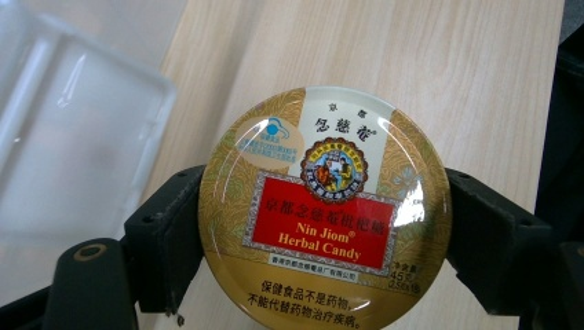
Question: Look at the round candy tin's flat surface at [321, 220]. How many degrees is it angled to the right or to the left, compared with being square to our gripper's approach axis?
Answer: 1 deg left

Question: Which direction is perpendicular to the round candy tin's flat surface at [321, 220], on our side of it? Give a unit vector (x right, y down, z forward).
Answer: x=-0.02, y=-0.04, z=-1.00

